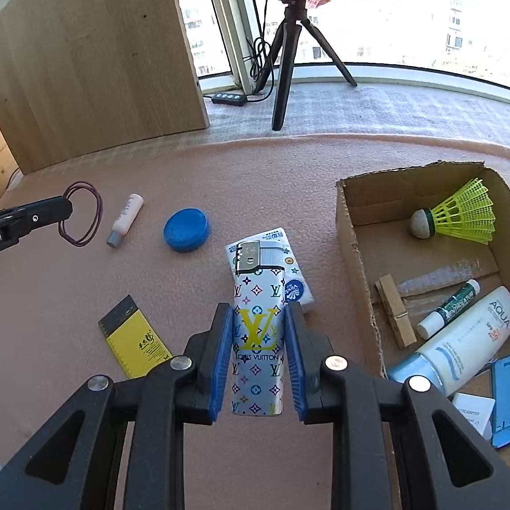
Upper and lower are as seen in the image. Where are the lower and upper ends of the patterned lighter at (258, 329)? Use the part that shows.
(258, 416) and (259, 241)
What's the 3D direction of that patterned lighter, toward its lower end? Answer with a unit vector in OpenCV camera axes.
[-0.01, 0.95, -0.32]
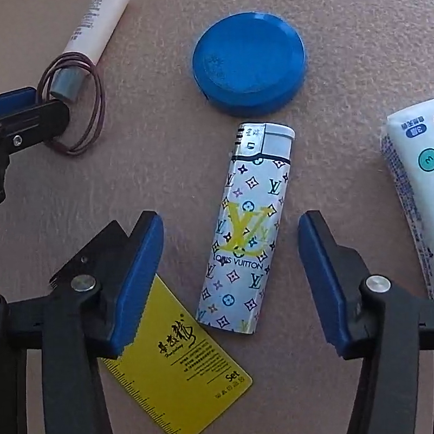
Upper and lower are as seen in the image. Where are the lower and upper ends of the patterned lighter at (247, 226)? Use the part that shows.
(224, 329) and (269, 122)
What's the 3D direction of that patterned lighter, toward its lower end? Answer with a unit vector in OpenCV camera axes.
[-0.22, 0.97, -0.06]
